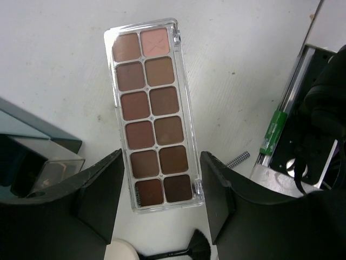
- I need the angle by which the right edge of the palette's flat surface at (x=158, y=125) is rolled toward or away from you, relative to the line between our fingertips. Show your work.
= Normal (right, down, forward): [-0.02, -0.03, -1.00]
Line between the fingertips: [1.00, -0.01, -0.01]
Result: toward by 1 degree
